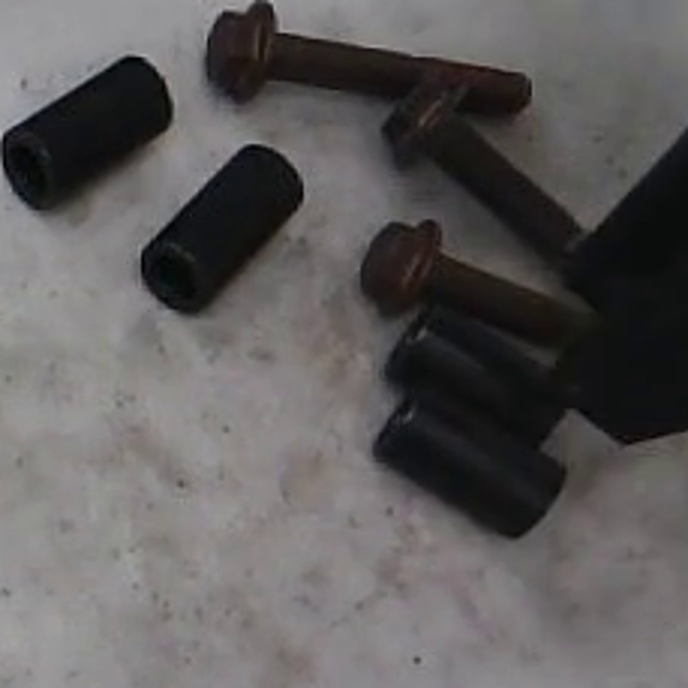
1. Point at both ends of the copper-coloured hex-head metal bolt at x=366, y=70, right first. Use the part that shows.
x=534, y=85 and x=206, y=55
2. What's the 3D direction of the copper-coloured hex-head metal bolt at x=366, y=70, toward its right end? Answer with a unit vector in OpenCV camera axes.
(0.89, 0.08, 0.45)
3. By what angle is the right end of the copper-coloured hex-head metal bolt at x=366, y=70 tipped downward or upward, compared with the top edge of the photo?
downward by 5°
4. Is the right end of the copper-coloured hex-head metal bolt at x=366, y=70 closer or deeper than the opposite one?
deeper
